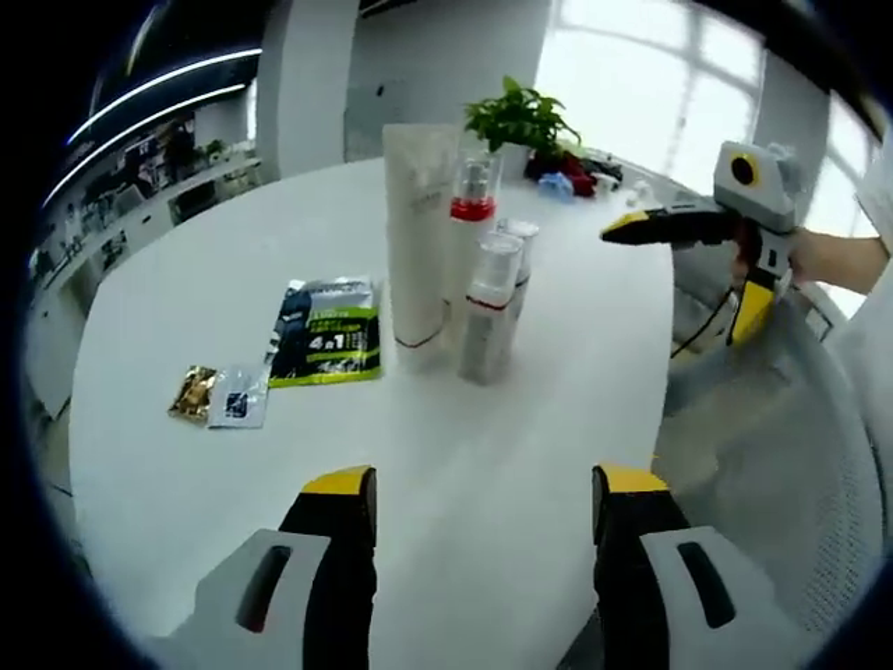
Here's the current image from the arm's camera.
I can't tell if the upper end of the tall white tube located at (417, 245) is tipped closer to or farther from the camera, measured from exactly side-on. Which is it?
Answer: closer
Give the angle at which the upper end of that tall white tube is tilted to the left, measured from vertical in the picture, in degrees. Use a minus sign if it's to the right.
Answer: 0
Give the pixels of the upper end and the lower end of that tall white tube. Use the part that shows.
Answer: (422, 124) and (420, 369)
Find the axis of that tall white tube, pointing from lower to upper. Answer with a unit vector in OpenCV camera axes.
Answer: (0.04, -0.75, -0.66)
